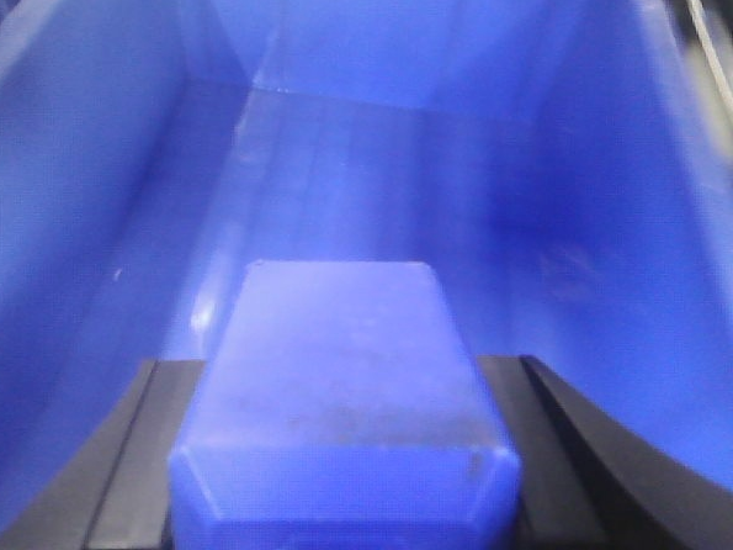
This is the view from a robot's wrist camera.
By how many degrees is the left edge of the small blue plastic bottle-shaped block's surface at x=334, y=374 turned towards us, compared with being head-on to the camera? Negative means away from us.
1
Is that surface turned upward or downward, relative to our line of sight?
Up.
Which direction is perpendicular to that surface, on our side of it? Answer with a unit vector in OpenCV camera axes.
x=0.03, y=-0.91, z=-0.42
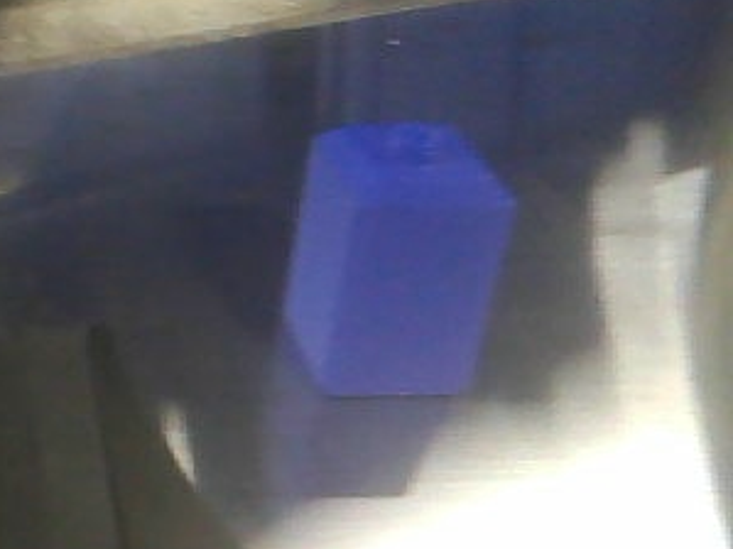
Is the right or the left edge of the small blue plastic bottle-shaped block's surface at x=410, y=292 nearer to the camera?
The left edge.
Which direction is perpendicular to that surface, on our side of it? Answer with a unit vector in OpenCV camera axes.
x=0.28, y=0.55, z=-0.79
